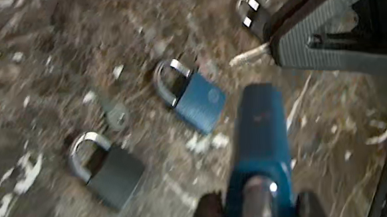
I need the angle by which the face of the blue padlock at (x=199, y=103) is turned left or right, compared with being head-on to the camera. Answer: right by 28°
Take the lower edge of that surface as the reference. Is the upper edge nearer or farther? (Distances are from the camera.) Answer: farther
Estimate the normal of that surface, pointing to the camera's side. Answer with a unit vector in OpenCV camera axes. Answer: x=0.45, y=-0.19, z=-0.87
